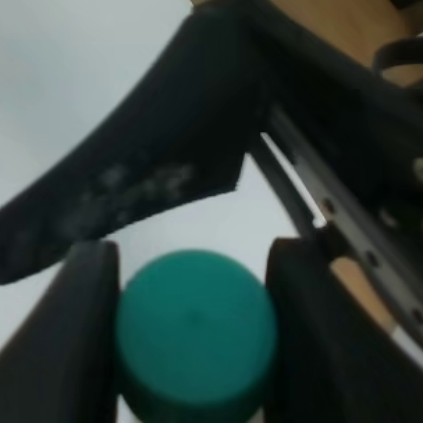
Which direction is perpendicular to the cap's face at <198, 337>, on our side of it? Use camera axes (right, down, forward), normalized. x=0.03, y=-0.60, z=-0.80
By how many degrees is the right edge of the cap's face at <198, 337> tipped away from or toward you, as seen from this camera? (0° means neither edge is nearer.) Away from me by 2°.
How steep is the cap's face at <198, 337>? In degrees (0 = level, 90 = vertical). 48°.
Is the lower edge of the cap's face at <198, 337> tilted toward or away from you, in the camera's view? Toward me.
